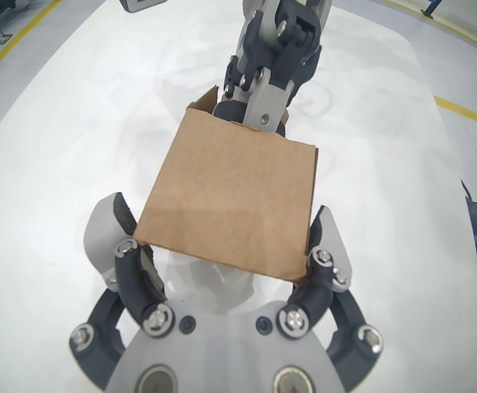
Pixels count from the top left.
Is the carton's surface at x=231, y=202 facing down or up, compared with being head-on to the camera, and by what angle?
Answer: 19 degrees up.
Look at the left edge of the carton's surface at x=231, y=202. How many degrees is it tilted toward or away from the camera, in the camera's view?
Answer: 7 degrees toward.
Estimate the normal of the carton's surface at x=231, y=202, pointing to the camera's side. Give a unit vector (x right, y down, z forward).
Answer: (0.15, -0.35, -0.92)
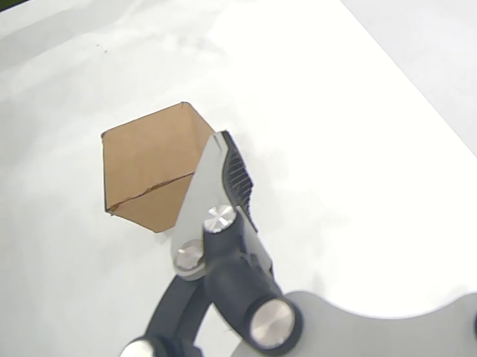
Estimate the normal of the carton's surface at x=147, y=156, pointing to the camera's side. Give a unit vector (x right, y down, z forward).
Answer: (-0.36, -0.35, -0.87)
